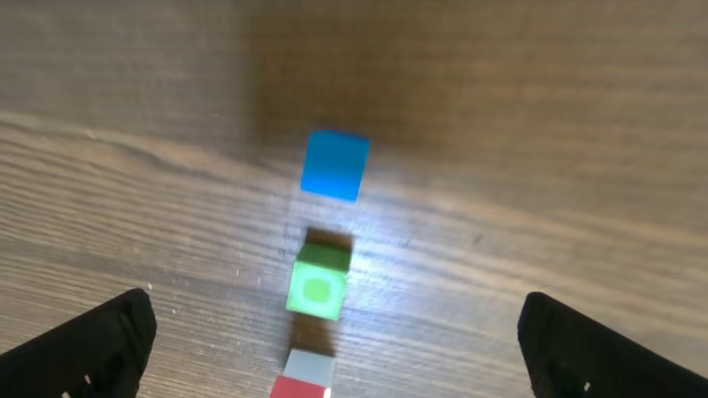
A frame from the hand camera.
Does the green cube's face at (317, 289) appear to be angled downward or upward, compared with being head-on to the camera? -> Down
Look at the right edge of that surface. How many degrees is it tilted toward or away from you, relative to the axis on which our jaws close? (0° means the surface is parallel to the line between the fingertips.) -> Toward by 3°
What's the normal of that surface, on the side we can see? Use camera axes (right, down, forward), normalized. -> [-0.02, 0.20, -0.98]
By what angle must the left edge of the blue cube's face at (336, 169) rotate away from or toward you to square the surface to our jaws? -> Turn it toward me by 7°
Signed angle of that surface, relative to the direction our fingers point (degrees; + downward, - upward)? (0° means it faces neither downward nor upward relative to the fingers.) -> -29
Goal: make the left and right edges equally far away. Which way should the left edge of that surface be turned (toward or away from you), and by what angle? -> Turn it toward me by 7°
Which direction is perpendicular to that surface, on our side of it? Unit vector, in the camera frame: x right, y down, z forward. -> [-0.07, -0.01, -1.00]
